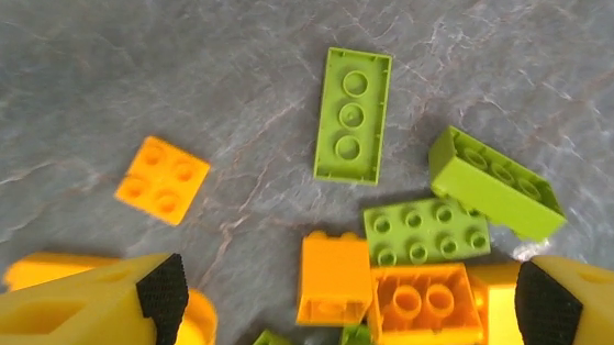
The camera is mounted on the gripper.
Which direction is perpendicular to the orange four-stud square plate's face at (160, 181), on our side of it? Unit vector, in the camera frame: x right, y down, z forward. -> [0.07, 0.08, -0.99]
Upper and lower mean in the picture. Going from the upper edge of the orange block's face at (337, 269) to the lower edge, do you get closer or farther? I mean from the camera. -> closer
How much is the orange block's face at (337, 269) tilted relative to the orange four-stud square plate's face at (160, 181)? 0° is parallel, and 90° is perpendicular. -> 44 degrees
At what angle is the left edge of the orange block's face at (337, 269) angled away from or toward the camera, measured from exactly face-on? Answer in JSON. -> {"direction": "toward", "degrees": 9}
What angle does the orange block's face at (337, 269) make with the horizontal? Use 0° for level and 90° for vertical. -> 44 degrees
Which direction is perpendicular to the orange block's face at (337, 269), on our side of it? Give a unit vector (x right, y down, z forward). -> [0.09, -0.63, -0.77]
